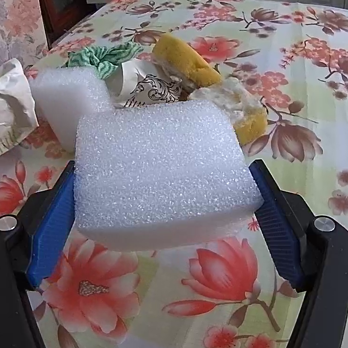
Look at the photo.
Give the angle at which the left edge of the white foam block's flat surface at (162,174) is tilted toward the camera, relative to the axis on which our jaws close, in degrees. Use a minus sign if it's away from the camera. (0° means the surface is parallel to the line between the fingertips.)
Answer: -6
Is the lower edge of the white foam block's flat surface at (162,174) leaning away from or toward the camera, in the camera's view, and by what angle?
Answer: toward the camera by 26°
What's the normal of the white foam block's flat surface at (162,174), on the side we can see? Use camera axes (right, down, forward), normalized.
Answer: (-0.07, -0.44, -0.90)
